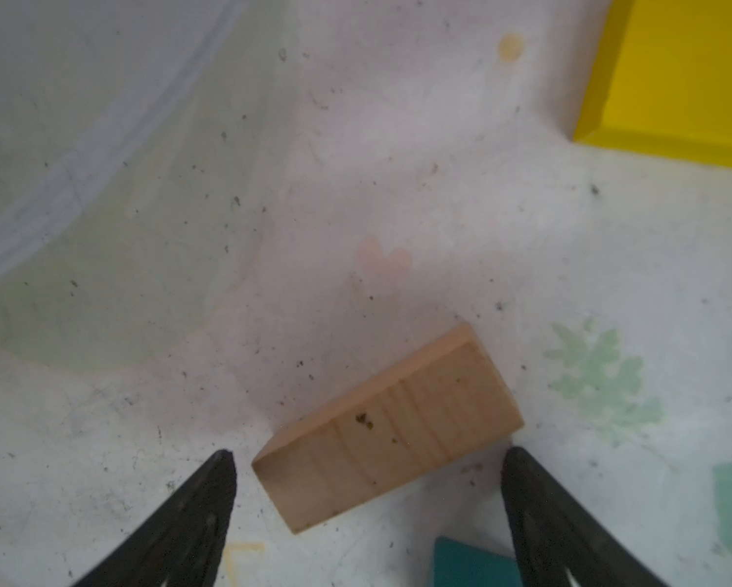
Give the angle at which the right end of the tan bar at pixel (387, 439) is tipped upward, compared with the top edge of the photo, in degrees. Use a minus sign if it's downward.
25

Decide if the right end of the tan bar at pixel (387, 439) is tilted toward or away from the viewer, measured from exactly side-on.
toward

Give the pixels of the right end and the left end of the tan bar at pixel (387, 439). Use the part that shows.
(506, 384) and (258, 498)

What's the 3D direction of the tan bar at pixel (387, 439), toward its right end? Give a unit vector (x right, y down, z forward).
x=0.83, y=-0.47, z=-0.30

